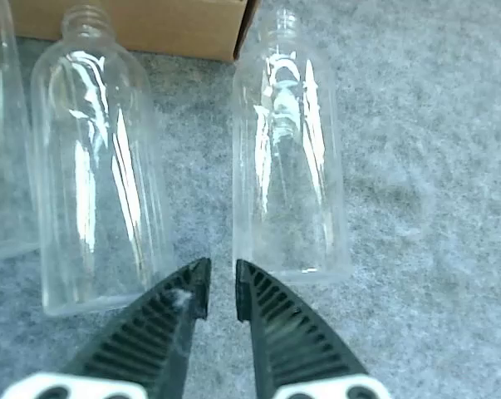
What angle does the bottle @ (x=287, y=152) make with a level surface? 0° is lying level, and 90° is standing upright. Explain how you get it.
Ends: upper (x=276, y=10); lower (x=297, y=282)
Axis, lower to upper (right, down, forward): (-0.05, -0.97, 0.23)
Up: (0.19, -0.27, -0.94)
Result: 2 deg.
